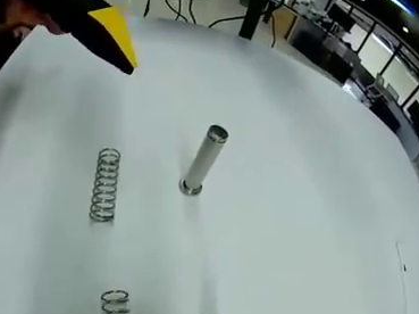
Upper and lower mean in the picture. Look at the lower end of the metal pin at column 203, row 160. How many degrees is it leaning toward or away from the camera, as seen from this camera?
48 degrees away
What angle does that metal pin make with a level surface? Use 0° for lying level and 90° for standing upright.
88 degrees
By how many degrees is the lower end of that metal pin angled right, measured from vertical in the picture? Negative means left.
-28
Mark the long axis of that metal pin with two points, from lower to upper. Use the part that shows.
column 185, row 193 and column 221, row 127
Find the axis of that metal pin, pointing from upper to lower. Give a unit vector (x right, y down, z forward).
[-0.35, 0.62, 0.71]
